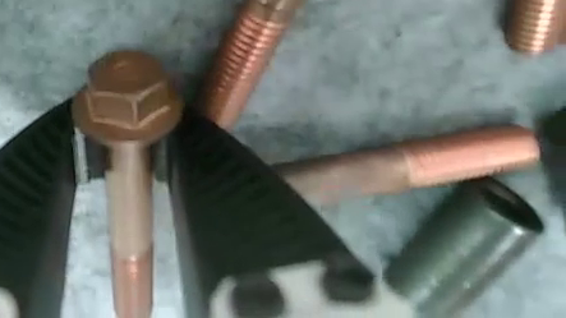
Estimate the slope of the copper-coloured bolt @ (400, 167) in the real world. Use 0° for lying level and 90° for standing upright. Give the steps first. Ends: left (279, 187); right (537, 142)
Axis, right to left (right, down, forward): (-0.96, 0.19, -0.19)
Up: (0.22, 0.65, -0.73)
Result: 3°
